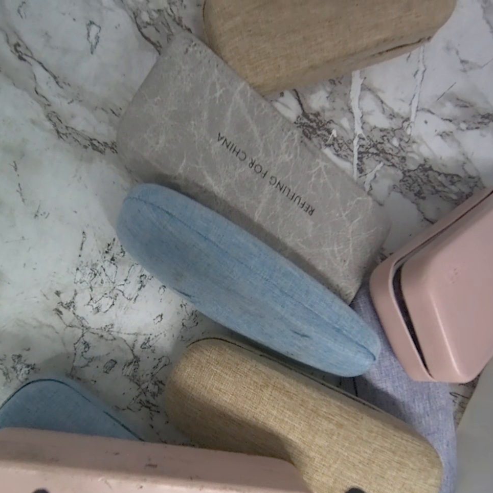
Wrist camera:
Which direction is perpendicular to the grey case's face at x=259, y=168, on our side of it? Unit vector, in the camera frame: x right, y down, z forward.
x=0.37, y=-0.10, z=-0.93
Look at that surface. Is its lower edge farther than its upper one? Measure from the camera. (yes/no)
no
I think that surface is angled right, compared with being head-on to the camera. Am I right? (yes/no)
yes
